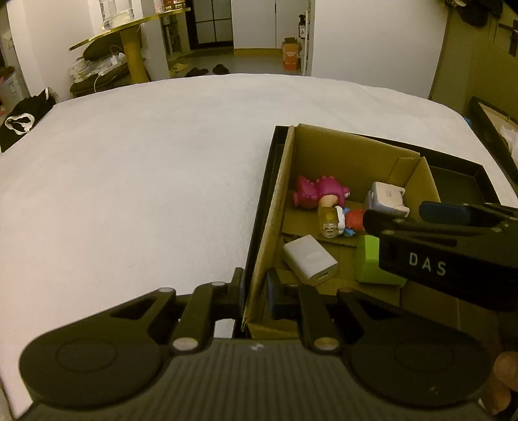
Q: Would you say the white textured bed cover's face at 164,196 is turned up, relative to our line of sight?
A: Yes.
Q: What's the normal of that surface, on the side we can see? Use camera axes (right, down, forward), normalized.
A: (-0.02, -0.64, -0.77)
